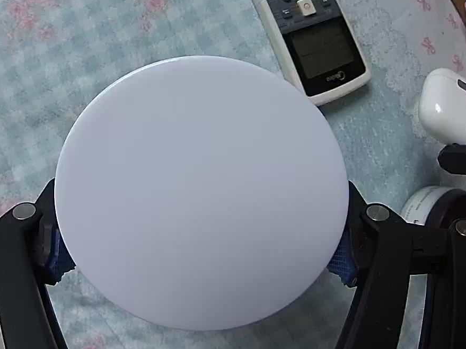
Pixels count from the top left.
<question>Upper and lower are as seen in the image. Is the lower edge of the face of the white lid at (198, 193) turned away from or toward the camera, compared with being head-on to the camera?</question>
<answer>Away.</answer>
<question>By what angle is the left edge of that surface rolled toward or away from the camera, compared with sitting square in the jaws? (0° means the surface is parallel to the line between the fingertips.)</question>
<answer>Toward by 1 degree.</answer>
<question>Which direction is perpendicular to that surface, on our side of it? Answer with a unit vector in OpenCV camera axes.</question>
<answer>(0.13, 0.09, -0.99)</answer>
